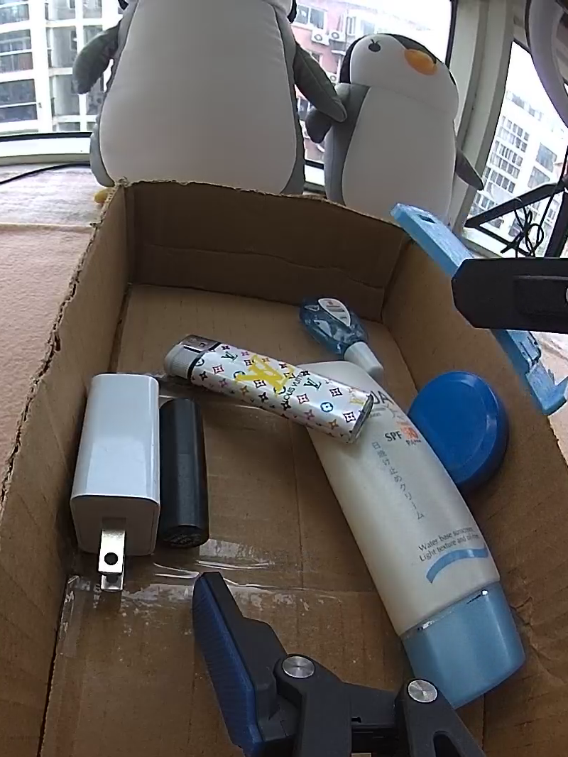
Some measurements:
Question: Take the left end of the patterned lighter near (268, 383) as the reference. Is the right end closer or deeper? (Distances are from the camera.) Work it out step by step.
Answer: Ends: right (366, 421); left (167, 351)
Axis, left to right (right, down, forward): (0.91, 0.29, -0.29)
Result: closer

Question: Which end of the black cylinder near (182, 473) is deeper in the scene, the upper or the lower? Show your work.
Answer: Ends: lower (183, 549); upper (179, 397)
Axis, upper to lower (right, down, forward): (0.19, 0.69, -0.70)
Result: the upper end

